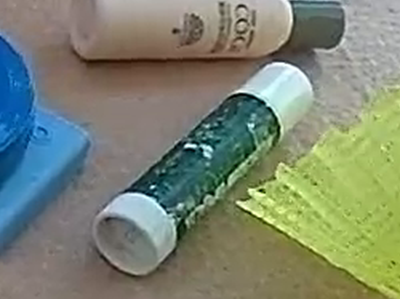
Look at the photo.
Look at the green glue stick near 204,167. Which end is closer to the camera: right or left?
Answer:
Left
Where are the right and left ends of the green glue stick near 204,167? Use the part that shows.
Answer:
303,72 and 107,264
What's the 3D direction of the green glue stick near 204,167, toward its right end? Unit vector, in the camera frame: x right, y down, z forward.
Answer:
[0.52, -0.50, 0.69]
